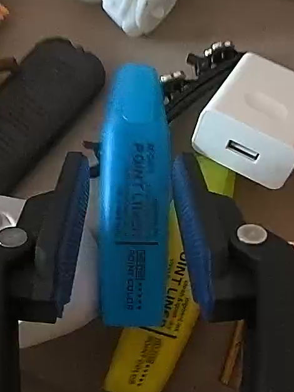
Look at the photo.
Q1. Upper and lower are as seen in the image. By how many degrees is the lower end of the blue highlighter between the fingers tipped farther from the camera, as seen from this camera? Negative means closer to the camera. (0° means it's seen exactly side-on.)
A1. -10

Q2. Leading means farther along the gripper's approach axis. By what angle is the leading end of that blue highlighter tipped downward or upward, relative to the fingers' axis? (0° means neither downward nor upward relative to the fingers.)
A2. up by 48 degrees

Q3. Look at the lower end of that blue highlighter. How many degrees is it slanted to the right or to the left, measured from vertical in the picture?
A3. left by 1 degree

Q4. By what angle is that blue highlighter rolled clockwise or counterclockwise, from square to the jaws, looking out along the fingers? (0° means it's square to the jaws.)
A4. CW by 1 degree

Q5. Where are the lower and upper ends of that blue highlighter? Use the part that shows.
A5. (131, 327) and (134, 64)

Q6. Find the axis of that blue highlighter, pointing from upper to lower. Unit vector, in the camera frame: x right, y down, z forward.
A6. [0.00, 0.99, -0.15]

